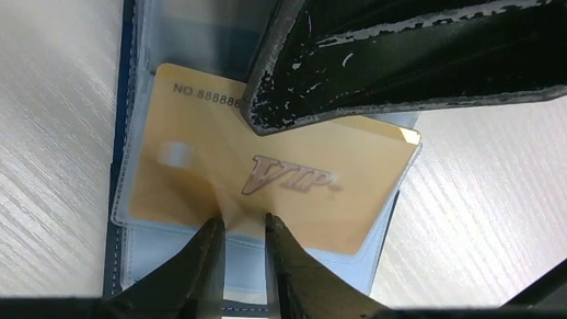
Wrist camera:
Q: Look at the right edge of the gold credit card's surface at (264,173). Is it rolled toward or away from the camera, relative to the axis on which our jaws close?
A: away from the camera
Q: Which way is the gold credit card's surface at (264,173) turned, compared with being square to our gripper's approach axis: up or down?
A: up
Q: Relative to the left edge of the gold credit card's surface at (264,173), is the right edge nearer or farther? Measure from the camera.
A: farther
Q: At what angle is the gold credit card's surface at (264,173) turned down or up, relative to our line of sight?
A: down by 29°
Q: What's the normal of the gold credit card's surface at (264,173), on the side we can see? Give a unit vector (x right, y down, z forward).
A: x=0.26, y=0.45, z=-0.86
